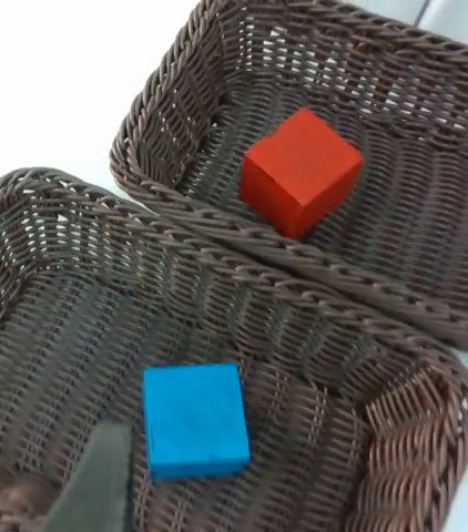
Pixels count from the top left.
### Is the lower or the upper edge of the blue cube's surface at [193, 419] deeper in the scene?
the upper edge

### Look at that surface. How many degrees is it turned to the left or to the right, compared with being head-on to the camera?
to the right by 5°

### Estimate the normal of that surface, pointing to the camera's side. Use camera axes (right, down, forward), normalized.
[0.14, -0.43, -0.89]

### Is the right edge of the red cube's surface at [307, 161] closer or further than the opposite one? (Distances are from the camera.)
further

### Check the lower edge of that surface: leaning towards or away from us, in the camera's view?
towards us

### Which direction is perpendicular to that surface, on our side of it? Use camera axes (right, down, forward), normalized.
[0.09, -0.42, -0.90]

